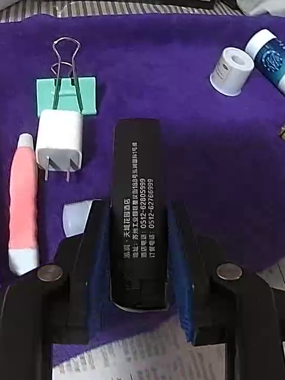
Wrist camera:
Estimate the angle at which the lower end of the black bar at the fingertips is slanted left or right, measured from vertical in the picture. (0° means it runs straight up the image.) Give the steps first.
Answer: Ends: lower (143, 310); upper (135, 118)
Result: 3 degrees right
